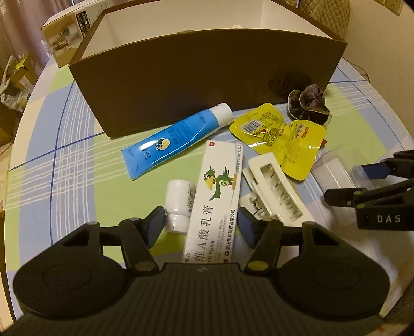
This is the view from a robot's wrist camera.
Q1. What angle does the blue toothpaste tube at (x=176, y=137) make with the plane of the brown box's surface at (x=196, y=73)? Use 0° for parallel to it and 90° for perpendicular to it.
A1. 11°

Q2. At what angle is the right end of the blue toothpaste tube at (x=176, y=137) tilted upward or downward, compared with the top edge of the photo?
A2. up by 29°

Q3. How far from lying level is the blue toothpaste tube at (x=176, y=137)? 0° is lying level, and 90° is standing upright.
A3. 12°

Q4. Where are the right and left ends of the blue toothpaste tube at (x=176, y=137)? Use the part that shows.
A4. (x=230, y=109) and (x=124, y=167)

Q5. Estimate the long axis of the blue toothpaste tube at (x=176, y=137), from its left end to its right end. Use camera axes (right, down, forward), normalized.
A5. x=0.88, y=-0.48, z=0.03

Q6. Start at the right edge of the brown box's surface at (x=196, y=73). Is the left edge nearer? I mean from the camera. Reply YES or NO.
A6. YES

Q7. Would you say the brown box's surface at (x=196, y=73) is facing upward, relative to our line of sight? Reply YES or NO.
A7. NO

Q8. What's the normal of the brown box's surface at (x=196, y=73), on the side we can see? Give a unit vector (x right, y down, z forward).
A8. x=0.27, y=0.86, z=-0.44

